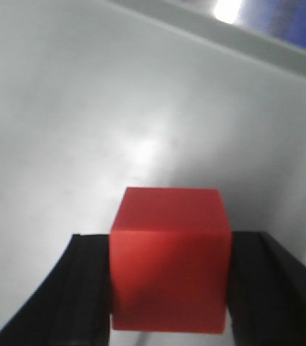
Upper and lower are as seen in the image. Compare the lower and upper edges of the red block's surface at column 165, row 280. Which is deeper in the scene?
the lower edge
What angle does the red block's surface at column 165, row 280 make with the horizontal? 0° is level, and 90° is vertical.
18 deg
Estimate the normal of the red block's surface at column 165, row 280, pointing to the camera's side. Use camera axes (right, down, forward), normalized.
(-0.02, 0.32, -0.95)
